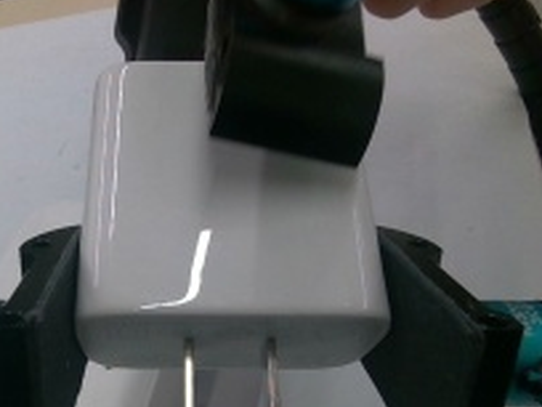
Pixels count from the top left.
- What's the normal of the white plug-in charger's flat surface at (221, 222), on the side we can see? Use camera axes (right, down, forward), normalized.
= x=0.14, y=-0.52, z=-0.84
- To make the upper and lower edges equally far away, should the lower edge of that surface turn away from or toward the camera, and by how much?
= turn it 30 degrees away from the camera
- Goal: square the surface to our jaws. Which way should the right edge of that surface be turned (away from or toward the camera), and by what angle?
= turn it 1 degree away from the camera
